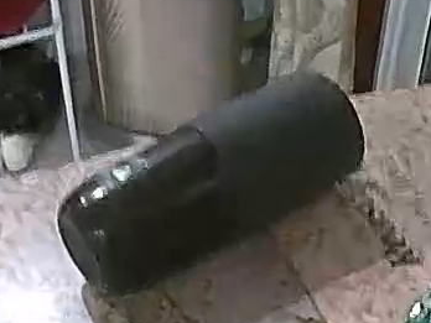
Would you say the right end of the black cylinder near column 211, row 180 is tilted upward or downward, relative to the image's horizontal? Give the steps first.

Ends: right column 352, row 105; left column 75, row 263
Result: upward

